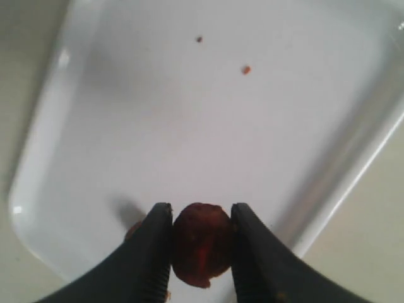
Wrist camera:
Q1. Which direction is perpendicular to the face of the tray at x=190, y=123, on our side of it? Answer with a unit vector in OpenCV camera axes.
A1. [-0.32, 0.22, -0.92]

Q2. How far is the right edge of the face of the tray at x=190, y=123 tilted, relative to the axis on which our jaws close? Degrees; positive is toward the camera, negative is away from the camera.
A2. 20

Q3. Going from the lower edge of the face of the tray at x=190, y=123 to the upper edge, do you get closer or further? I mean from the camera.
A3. closer

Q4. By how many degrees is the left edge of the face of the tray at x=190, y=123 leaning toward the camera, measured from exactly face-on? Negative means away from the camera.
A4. -21

